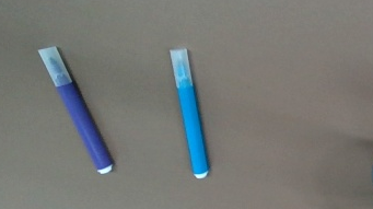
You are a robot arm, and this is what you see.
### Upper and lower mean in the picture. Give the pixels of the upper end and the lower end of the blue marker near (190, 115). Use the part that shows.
(179, 49) and (201, 178)

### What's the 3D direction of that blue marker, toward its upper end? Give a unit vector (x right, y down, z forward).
(-0.14, -0.96, -0.26)

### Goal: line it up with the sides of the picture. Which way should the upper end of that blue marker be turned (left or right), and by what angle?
turn it 10 degrees right

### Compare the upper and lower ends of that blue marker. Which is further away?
the lower end

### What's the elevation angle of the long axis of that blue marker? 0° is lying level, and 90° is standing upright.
1 degree

